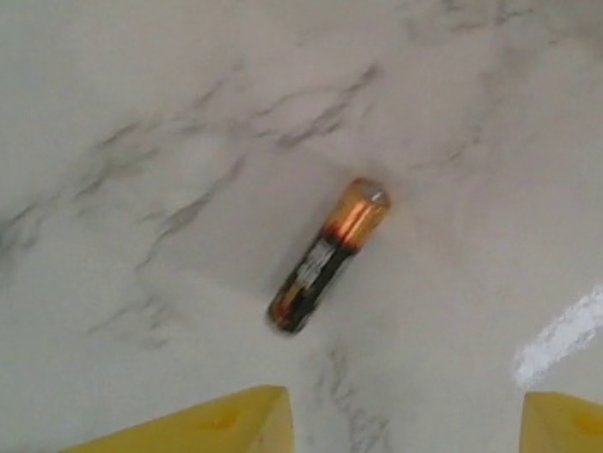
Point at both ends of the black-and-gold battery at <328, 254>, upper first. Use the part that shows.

<378, 183> and <276, 327>

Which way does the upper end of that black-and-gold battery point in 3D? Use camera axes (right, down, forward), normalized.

(0.50, -0.74, -0.45)

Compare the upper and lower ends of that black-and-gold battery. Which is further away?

lower

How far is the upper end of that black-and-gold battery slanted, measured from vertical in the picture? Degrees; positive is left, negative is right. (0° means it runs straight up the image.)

-35

